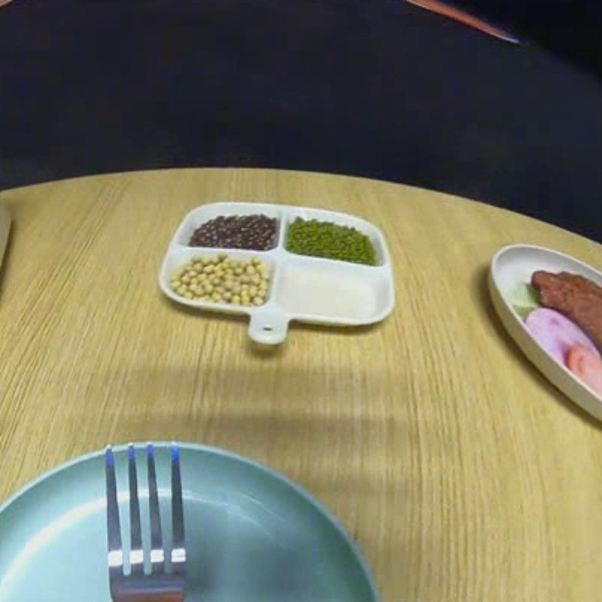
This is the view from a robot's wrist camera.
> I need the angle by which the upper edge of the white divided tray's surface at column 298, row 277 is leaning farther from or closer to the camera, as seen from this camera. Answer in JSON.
{"direction": "farther", "degrees": 52}
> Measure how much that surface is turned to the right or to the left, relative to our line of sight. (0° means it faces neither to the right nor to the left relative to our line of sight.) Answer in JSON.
{"direction": "right", "degrees": 6}
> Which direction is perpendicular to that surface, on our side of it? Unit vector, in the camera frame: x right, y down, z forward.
(0.07, -0.76, -0.65)
